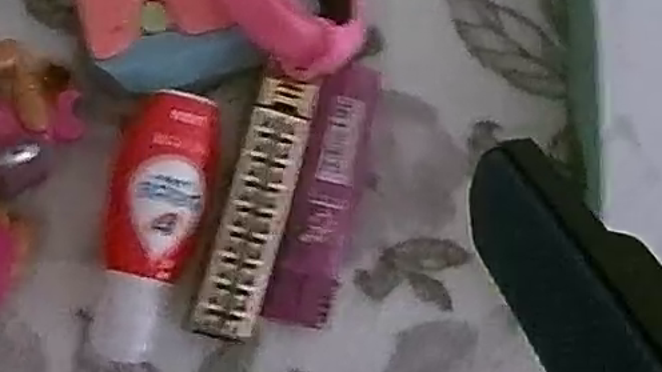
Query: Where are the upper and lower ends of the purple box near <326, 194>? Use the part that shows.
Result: <354, 62> and <294, 325>
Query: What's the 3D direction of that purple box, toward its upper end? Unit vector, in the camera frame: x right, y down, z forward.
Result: [0.20, -0.95, 0.25]
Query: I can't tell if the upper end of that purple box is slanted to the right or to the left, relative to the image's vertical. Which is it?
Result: to the right
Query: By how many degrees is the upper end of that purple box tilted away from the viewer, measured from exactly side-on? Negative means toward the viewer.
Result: 14
